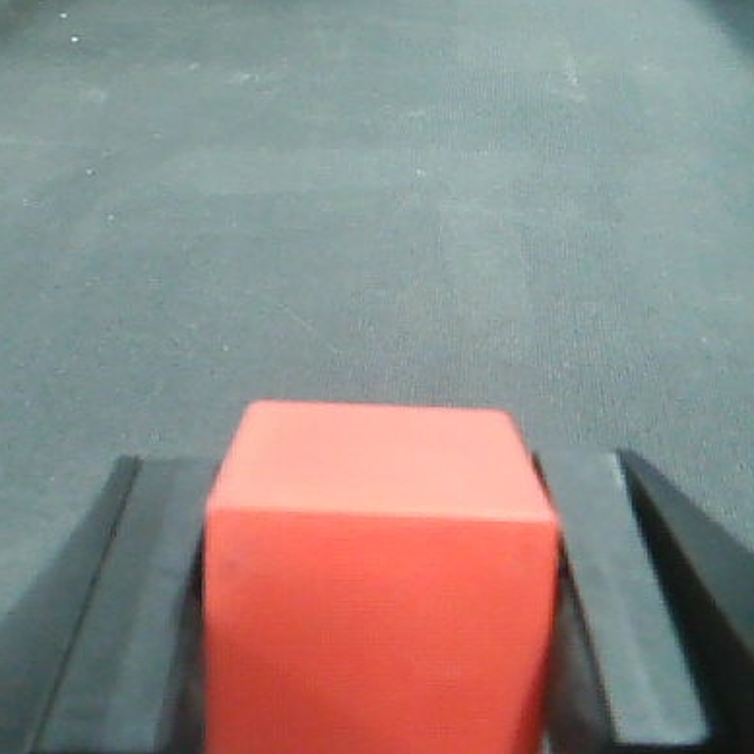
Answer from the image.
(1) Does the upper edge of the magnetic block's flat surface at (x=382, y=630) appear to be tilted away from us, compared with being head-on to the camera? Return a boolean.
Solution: False
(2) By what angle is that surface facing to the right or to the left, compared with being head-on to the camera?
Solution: To the right by 1 degree
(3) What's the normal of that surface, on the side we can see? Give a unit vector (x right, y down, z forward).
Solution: x=0.00, y=0.34, z=-0.94
